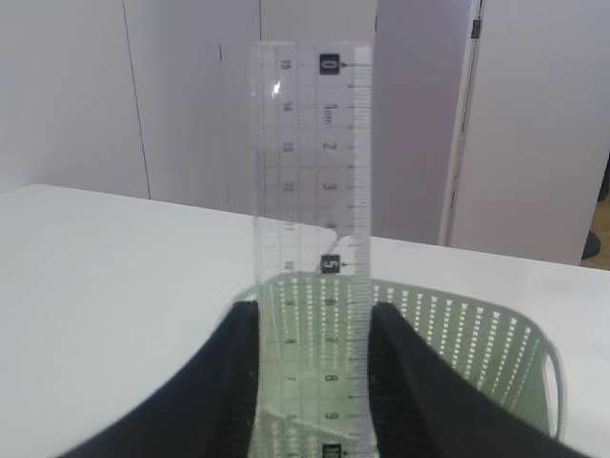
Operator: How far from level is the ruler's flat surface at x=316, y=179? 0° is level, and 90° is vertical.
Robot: 75 deg
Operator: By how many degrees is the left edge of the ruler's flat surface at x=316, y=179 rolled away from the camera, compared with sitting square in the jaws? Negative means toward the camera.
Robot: -1
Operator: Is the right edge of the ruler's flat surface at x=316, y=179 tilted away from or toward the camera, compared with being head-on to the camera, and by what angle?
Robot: 3 deg away
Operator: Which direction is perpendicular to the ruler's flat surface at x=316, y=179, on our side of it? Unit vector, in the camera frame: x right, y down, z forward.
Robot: x=0.02, y=0.17, z=-0.99
